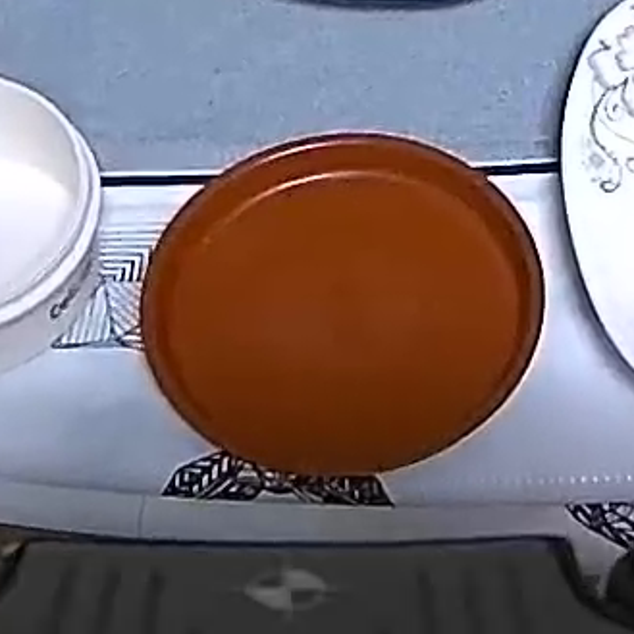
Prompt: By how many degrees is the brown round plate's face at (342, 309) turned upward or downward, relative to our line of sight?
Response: 25 degrees upward

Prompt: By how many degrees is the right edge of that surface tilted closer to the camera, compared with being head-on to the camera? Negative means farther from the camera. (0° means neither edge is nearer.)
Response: 5

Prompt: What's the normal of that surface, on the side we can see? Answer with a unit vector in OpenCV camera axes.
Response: [-0.09, -0.41, -0.91]

